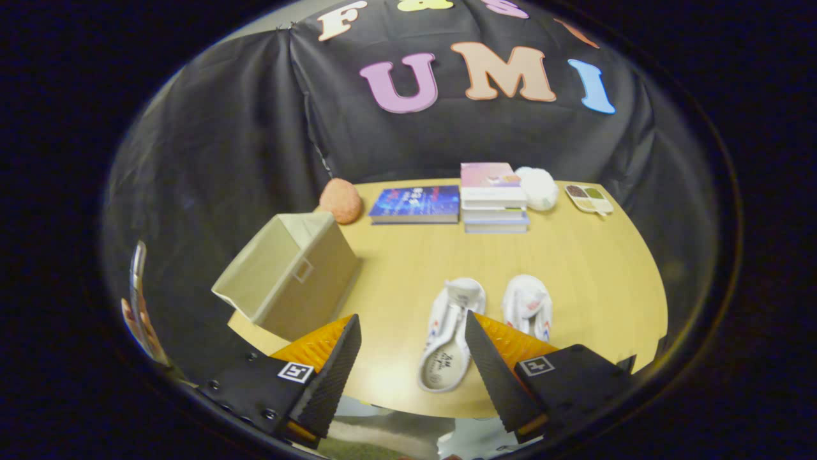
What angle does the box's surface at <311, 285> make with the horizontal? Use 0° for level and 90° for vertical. 86°.
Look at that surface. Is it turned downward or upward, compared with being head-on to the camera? Down.
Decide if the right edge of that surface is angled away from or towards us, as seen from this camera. Away.
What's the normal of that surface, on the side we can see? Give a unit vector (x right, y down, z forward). [0.95, 0.10, -0.30]
